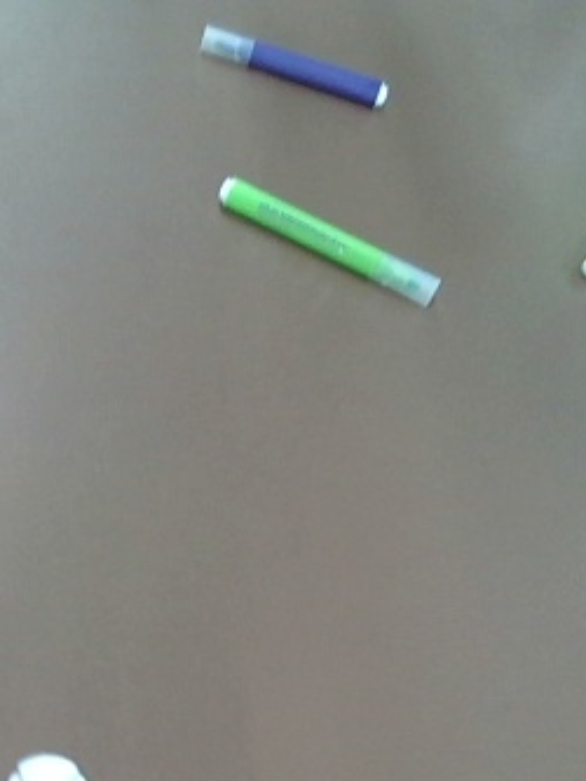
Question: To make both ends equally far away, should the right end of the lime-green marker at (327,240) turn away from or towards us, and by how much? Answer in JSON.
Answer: {"turn": "away", "degrees": 6}

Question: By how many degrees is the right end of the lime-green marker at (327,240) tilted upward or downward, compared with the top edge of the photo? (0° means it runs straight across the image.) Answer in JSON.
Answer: {"direction": "down", "degrees": 26}

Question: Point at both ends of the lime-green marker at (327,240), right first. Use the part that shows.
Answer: (435,293) and (220,188)

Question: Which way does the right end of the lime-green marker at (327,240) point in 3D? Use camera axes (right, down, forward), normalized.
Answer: (0.88, 0.47, -0.07)

